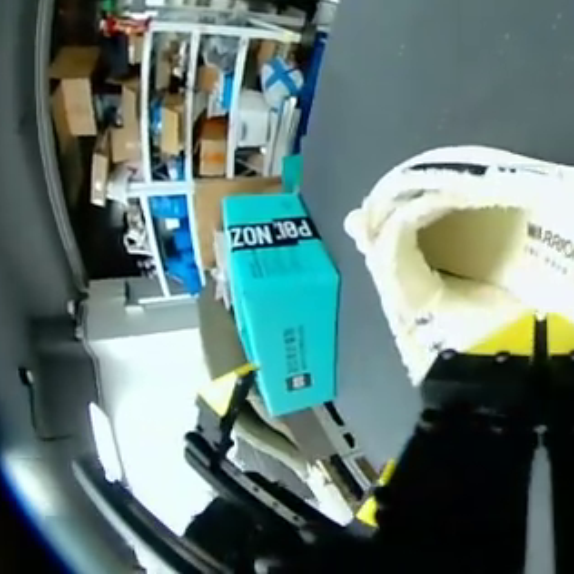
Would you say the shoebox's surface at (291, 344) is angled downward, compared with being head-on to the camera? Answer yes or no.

yes

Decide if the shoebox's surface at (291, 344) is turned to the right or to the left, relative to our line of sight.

right

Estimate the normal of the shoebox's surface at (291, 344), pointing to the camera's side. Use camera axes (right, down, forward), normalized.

x=0.26, y=0.68, z=-0.68

